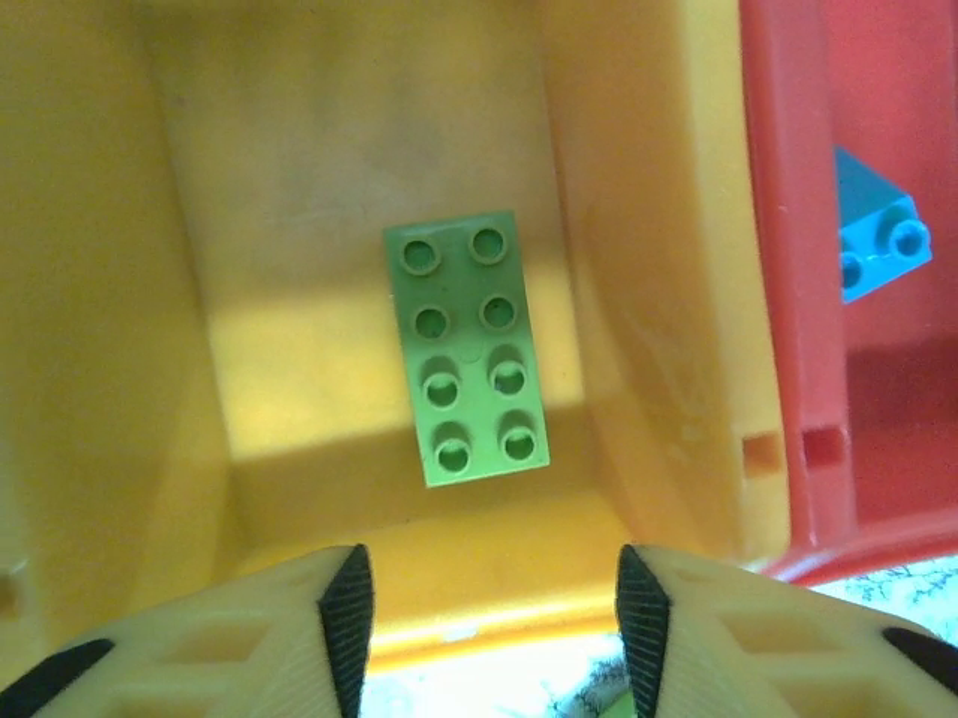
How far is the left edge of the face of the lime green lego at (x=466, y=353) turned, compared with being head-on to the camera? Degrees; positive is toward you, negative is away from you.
4
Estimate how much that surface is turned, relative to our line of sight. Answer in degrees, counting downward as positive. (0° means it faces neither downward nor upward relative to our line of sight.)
6
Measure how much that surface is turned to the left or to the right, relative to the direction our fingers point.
Right by 7°
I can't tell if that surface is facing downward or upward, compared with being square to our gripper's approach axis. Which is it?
Up
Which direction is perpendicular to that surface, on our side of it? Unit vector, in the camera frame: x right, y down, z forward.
(0.09, 0.11, -0.99)
